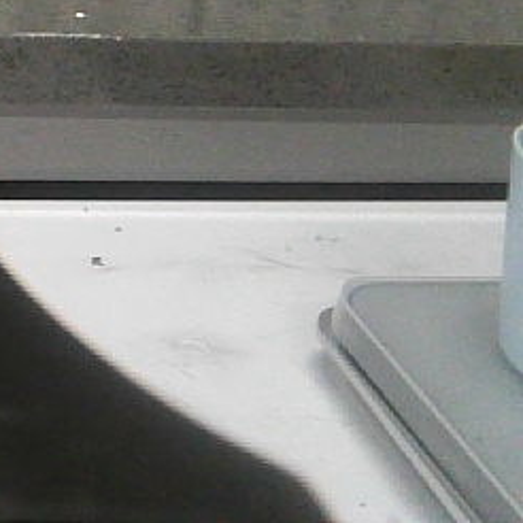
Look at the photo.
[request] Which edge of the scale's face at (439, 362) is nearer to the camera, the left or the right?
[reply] the left edge
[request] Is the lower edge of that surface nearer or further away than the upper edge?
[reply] nearer
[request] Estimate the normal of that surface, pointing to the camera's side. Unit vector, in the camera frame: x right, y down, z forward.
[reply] [0.15, -0.85, -0.50]
